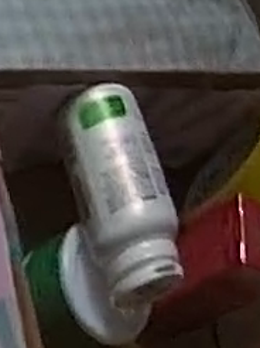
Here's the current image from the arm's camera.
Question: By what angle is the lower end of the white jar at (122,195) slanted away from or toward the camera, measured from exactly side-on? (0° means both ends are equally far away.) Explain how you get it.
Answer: Ends: lower (147,304); upper (91,86)
Axis, upper to lower (right, down, forward): (0.29, 0.90, -0.32)
Result: Toward the camera by 18°

